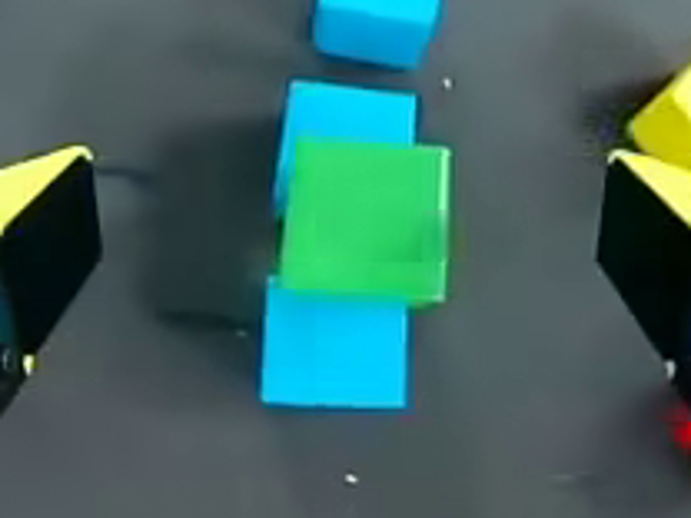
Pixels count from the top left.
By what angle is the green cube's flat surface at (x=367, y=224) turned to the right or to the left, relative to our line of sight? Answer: 7° to the right.
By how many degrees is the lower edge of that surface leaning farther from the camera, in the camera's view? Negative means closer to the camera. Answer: -9
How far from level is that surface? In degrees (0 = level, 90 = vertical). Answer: 1°.
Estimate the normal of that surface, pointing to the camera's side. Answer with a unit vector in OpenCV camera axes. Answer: x=0.08, y=-0.10, z=-0.99
